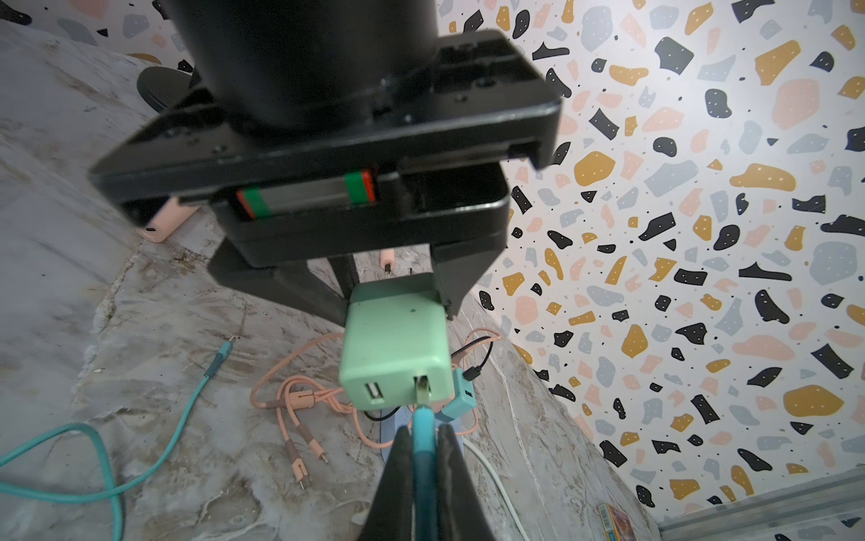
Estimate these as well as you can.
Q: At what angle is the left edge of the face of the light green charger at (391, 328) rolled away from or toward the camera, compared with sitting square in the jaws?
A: 8 deg away
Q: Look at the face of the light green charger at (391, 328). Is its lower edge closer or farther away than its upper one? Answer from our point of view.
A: Closer
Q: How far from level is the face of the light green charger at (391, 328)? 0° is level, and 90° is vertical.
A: 47 deg
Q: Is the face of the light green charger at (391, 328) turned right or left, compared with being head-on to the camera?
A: Left
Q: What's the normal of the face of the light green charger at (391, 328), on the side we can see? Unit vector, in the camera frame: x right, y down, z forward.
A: [-0.12, -0.78, -0.62]
